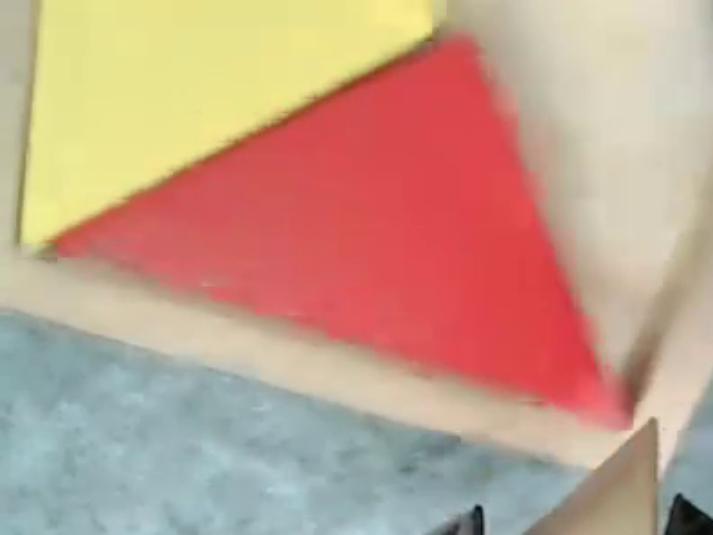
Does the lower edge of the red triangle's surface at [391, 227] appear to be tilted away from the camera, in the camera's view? yes
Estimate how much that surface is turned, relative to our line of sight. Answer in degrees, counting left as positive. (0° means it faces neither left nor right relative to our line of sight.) 4
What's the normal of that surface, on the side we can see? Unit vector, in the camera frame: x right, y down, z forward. [-0.09, 0.42, -0.90]
